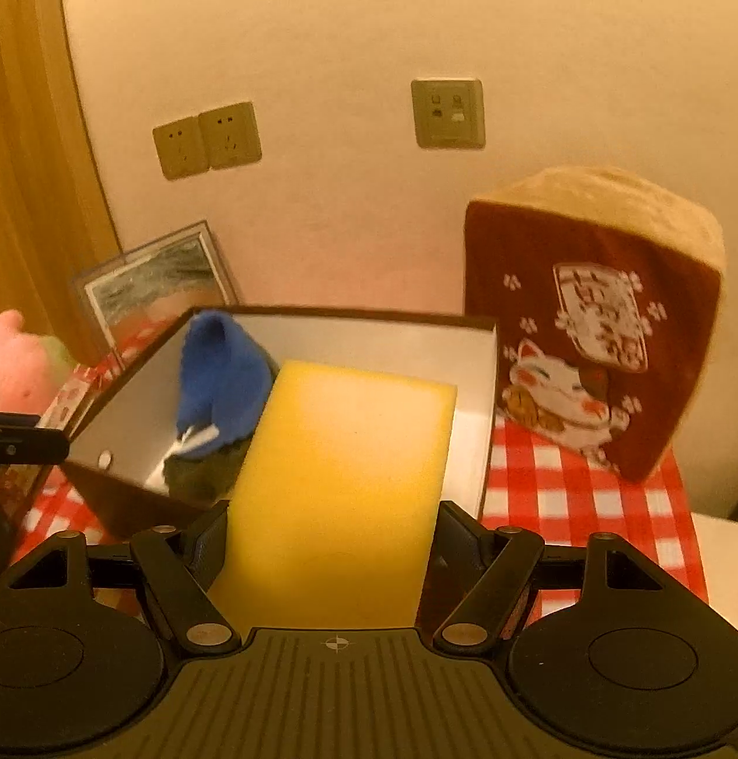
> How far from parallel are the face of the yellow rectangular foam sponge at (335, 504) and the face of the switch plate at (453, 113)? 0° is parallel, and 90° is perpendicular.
70°
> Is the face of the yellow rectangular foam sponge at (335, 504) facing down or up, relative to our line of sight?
up
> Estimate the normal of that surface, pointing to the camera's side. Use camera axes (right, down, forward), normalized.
[0.01, -0.53, -0.85]
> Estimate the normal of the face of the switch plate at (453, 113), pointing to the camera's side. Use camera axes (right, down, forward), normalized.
[-0.18, 0.60, -0.78]
